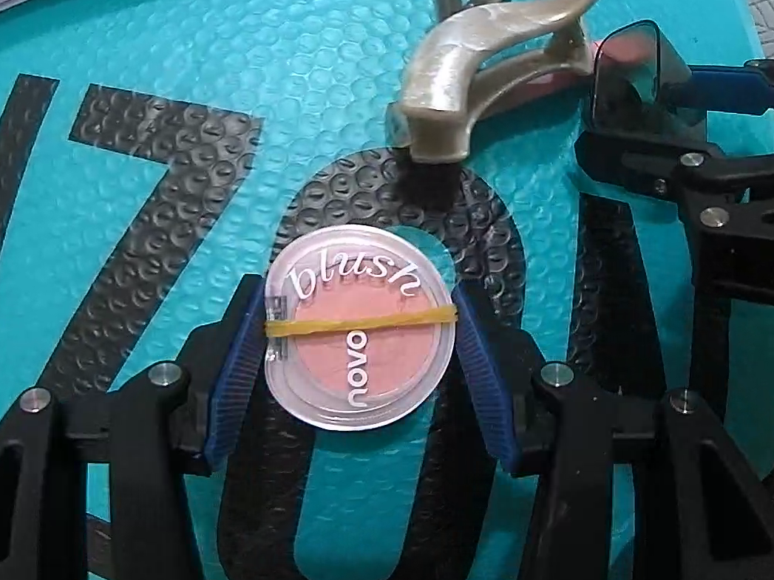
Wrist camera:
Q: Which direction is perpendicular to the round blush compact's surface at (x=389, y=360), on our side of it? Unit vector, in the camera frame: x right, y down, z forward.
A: [0.09, 0.00, -1.00]
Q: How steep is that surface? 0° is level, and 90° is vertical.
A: 5 deg
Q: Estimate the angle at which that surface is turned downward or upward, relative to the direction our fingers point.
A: 30 deg upward
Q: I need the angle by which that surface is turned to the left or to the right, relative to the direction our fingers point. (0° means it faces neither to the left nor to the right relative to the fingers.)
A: 0 deg
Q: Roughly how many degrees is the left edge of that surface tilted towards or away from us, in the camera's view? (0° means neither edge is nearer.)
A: 5 deg towards us
